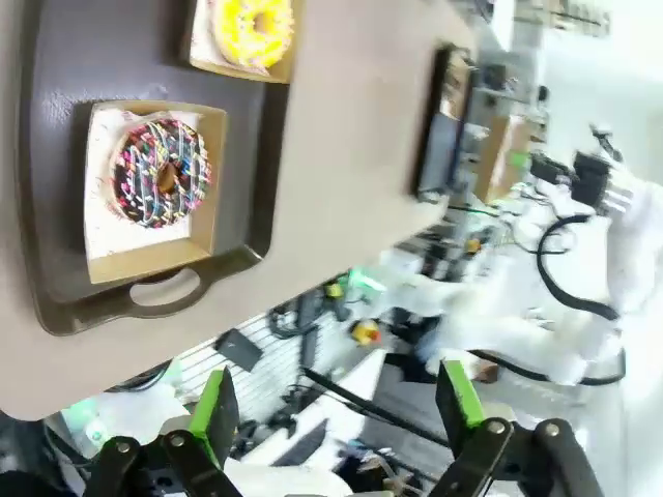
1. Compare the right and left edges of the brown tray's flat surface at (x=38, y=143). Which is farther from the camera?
right
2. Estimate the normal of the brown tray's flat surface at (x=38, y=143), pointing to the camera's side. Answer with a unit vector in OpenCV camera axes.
x=0.80, y=0.33, z=-0.50
